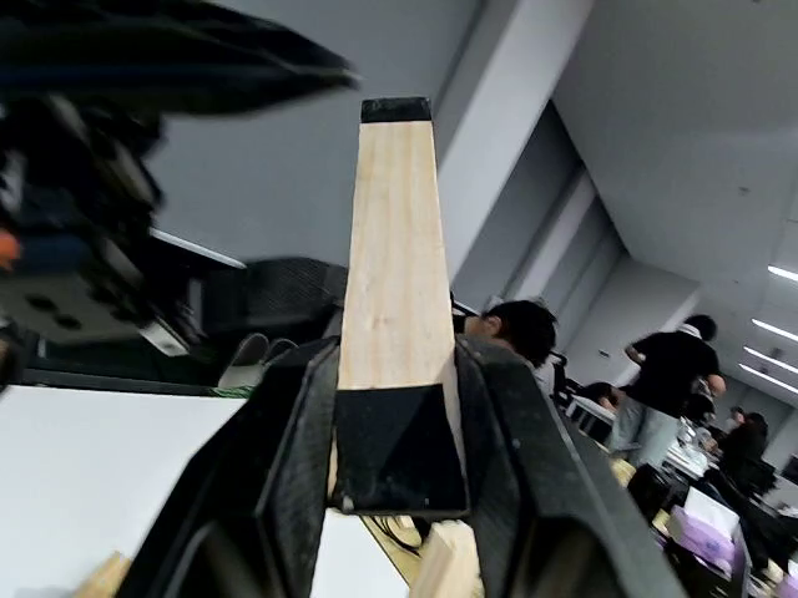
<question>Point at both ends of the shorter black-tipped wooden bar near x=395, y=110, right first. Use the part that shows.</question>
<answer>x=430, y=108 and x=360, y=112</answer>
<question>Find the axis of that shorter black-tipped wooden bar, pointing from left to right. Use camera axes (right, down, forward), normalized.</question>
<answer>x=1.00, y=-0.03, z=-0.03</answer>
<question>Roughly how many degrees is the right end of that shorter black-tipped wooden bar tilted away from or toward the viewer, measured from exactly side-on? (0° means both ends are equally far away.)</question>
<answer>1 degree toward the viewer</answer>
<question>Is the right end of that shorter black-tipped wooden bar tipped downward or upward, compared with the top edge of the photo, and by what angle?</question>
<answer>3 degrees upward</answer>
